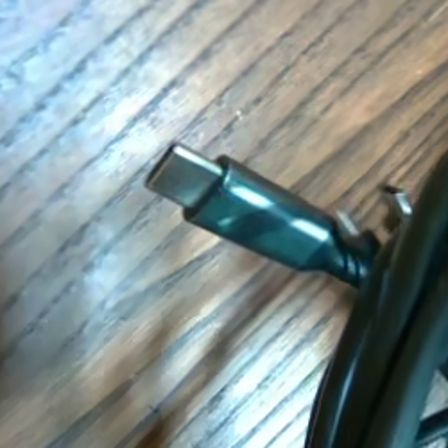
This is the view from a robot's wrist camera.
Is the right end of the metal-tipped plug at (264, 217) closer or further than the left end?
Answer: further
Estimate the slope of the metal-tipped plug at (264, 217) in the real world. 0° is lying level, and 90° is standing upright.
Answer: 4°
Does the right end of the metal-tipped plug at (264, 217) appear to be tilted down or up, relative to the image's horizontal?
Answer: down
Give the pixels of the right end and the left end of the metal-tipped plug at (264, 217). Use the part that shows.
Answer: (367, 270) and (156, 161)
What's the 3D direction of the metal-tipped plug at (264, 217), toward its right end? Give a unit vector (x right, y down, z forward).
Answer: [0.87, 0.43, 0.26]
